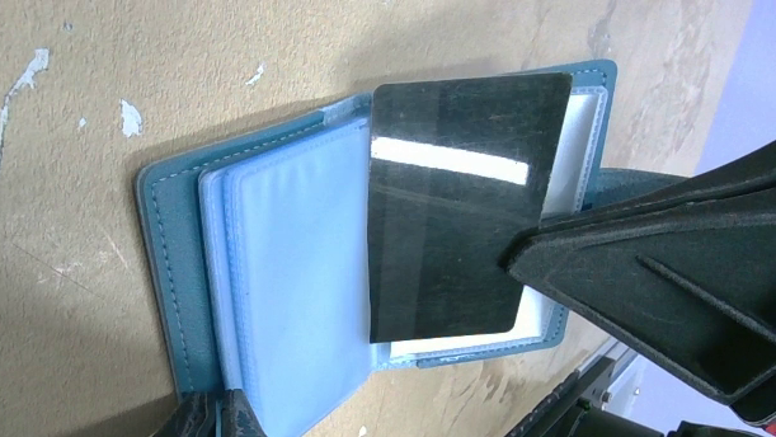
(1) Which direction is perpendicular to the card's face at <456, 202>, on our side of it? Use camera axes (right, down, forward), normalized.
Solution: x=0.32, y=0.36, z=-0.88
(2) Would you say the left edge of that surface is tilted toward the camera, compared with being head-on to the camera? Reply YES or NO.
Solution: YES
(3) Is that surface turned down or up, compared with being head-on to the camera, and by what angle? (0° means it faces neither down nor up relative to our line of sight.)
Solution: 22° down
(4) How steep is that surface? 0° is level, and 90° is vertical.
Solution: 37°
